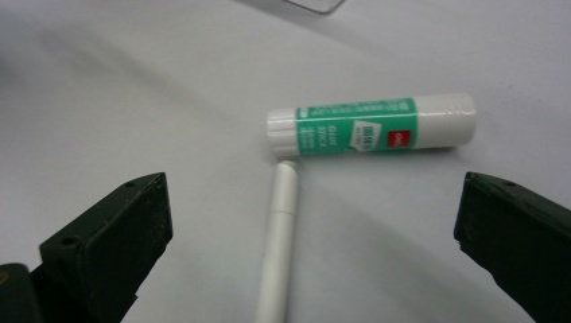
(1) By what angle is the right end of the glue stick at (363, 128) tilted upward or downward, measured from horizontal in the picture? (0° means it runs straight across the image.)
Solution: 5° upward
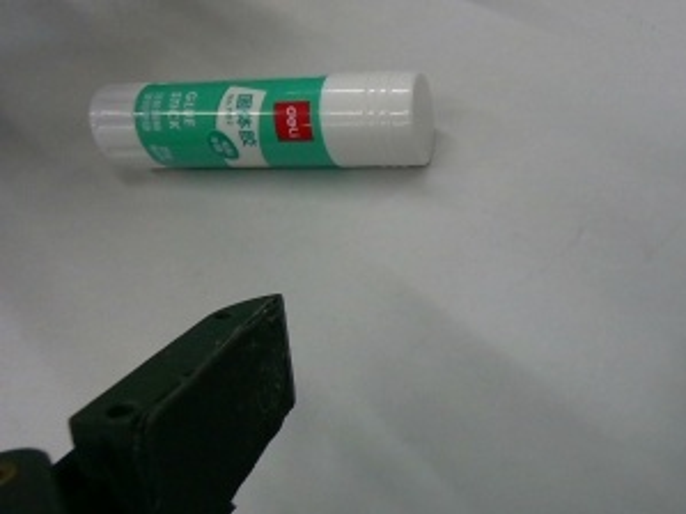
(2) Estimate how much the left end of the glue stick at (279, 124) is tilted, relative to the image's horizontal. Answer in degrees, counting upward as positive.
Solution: -1
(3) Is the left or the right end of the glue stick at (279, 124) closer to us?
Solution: the right end
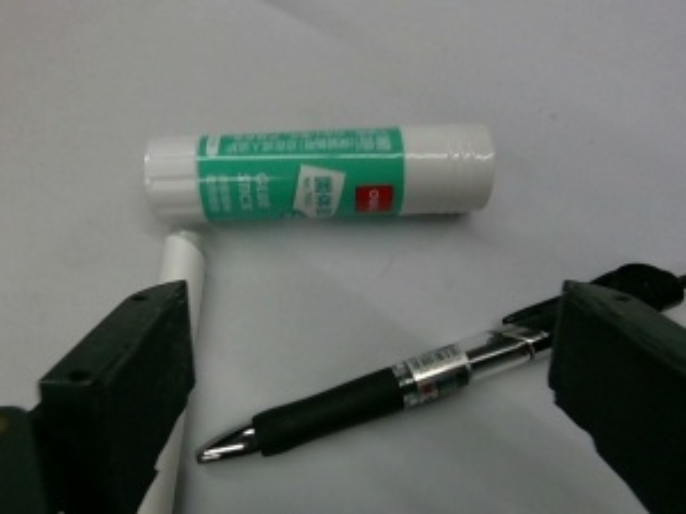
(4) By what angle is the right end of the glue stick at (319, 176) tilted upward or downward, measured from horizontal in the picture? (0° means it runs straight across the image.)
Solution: 2° upward
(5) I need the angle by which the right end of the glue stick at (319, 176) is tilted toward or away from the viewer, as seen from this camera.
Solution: 1° away from the viewer
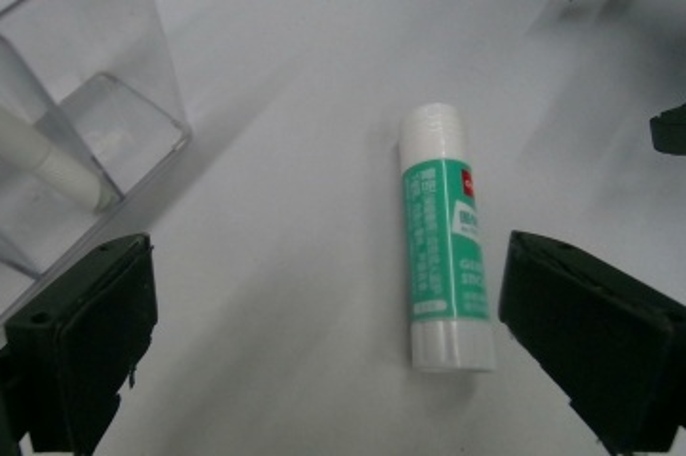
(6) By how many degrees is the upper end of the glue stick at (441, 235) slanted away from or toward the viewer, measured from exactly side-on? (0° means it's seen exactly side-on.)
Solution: 21° away from the viewer
